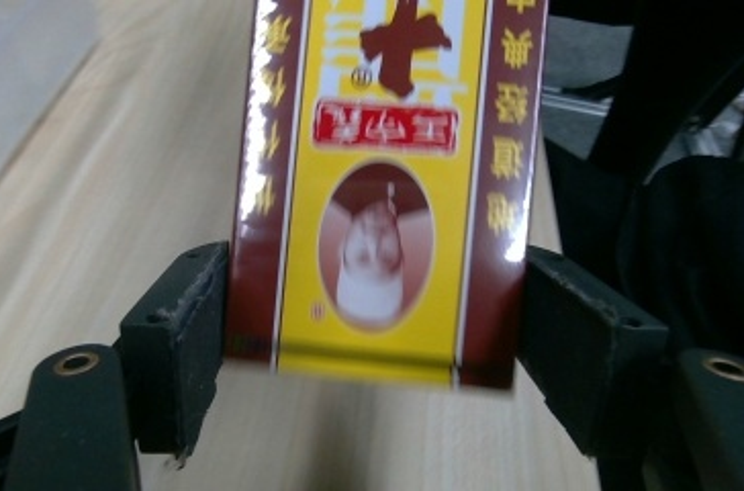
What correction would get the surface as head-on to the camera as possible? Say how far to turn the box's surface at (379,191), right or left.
turn it 1° left
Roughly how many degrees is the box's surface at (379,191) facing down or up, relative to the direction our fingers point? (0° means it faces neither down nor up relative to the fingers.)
18° up
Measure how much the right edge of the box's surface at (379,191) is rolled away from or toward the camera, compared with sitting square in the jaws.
5° toward
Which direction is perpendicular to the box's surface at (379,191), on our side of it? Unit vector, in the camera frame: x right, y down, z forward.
[0.01, -0.02, -1.00]
